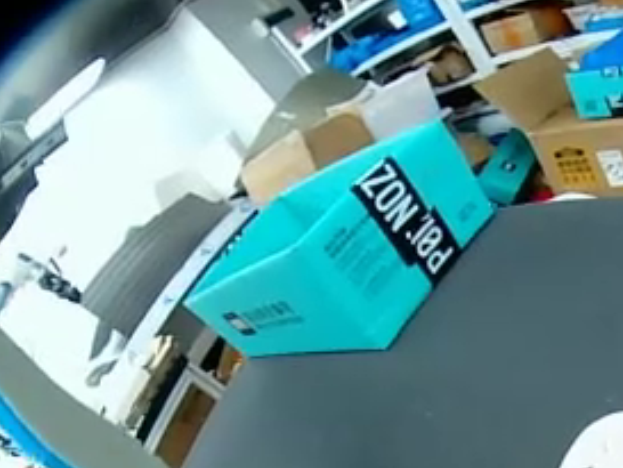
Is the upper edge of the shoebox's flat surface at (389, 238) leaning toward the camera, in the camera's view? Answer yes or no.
No
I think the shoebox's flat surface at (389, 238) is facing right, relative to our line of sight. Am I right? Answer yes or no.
Yes
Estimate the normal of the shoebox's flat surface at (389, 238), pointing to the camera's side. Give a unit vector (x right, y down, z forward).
[0.51, -0.16, -0.85]
